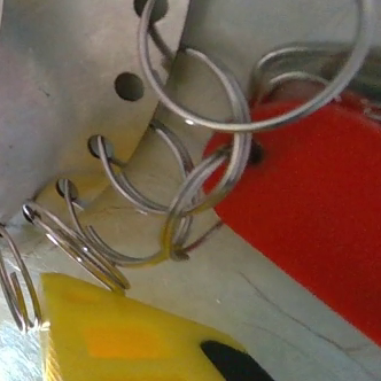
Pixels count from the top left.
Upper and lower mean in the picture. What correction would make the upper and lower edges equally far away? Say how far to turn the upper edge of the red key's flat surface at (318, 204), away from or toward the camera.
turn it 14 deg away from the camera
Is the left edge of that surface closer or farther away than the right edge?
farther away
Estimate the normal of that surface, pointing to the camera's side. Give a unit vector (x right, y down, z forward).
(-0.38, 0.22, -0.90)
